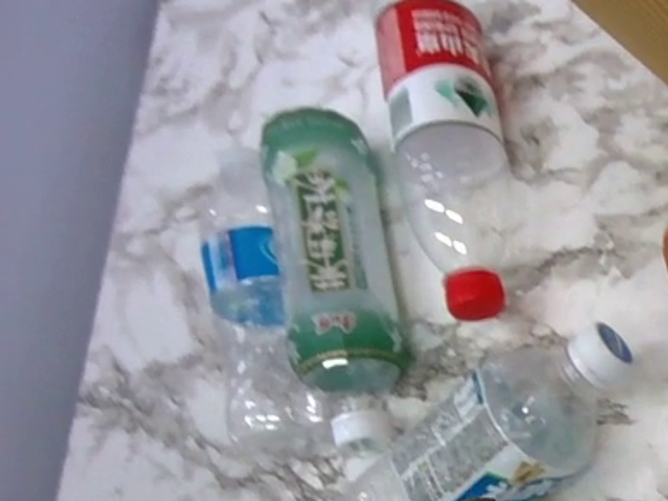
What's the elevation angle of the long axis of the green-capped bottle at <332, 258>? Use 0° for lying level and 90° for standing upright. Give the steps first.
Ends: upper <306, 109>; lower <357, 395>
Axis, lower to upper (right, down, forward): x=-0.10, y=-0.84, z=0.53
Up: x=-0.77, y=-0.28, z=-0.57
Result: 1°
